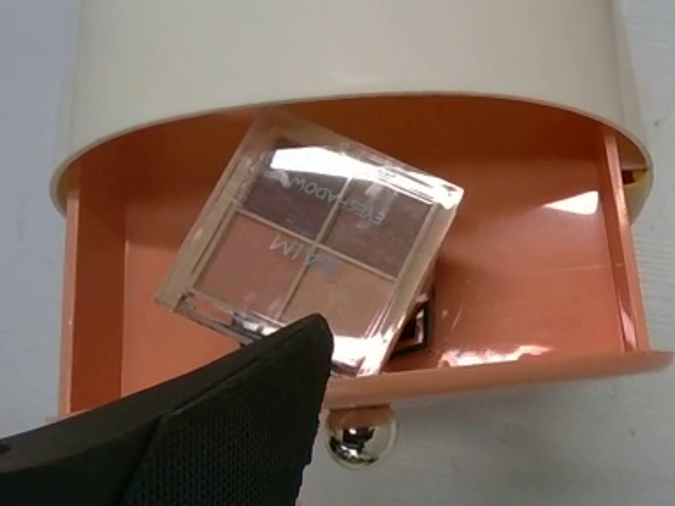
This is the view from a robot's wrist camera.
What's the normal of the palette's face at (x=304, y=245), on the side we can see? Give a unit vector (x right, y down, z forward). x=-0.27, y=-0.20, z=-0.94
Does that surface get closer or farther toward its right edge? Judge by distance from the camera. Closer
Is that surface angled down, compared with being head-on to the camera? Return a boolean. False
